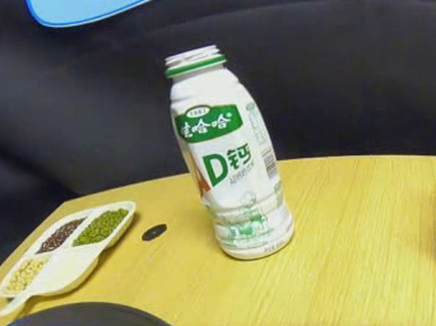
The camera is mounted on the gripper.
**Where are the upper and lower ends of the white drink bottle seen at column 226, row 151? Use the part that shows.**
column 189, row 50 and column 265, row 257

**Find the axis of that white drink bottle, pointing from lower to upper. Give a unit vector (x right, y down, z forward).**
[-0.31, -0.92, -0.23]

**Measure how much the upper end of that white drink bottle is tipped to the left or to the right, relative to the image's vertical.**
20° to the left

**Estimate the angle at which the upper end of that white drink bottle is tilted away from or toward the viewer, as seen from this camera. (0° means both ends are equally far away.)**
13° toward the viewer

